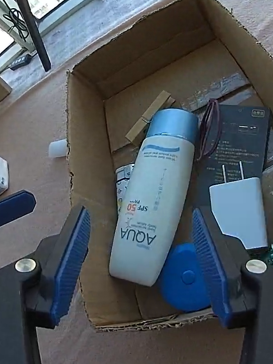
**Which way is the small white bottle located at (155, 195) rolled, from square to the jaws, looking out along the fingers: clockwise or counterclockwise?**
CW

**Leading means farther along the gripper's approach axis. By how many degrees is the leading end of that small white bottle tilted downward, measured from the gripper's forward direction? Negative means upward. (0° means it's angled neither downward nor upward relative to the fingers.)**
-47

